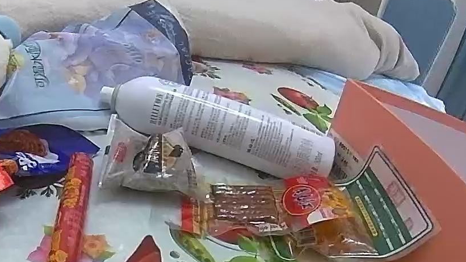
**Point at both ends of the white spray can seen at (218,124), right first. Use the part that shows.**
(330,167) and (102,92)

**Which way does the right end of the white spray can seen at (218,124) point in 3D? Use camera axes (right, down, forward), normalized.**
x=0.95, y=0.31, z=0.02

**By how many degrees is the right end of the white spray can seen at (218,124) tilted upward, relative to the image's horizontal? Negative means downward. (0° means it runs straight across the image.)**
-18

